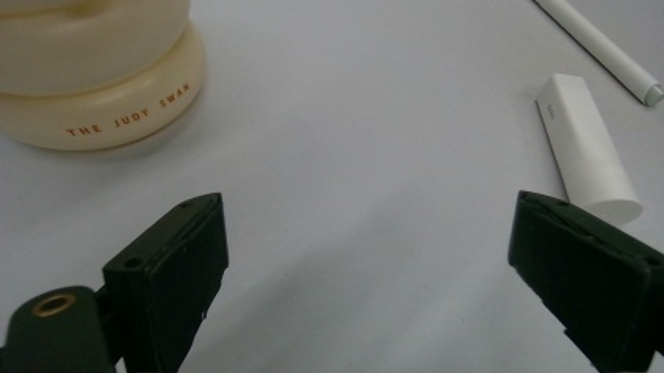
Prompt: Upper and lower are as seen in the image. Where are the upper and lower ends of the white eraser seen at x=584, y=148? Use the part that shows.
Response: x=555, y=74 and x=614, y=225

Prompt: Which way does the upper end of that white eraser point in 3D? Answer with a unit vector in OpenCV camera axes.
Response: [0.14, -0.80, 0.58]

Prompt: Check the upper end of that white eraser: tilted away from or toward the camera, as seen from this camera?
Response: away from the camera

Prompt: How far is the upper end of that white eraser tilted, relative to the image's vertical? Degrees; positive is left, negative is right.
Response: 21

